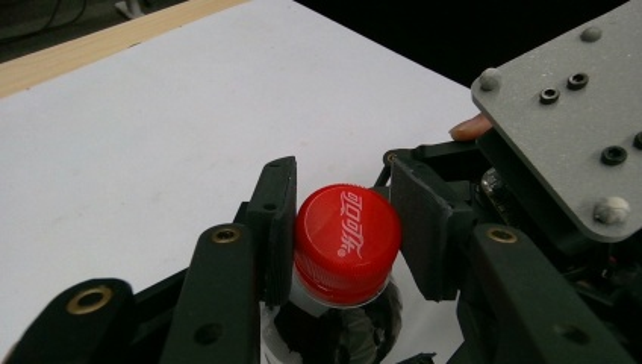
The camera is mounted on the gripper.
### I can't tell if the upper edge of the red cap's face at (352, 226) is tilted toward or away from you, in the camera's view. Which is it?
away

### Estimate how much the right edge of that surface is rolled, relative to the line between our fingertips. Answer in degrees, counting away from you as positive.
4

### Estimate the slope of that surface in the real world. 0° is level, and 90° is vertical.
5°

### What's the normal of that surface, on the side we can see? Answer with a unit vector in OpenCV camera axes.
[0.07, -0.56, -0.83]

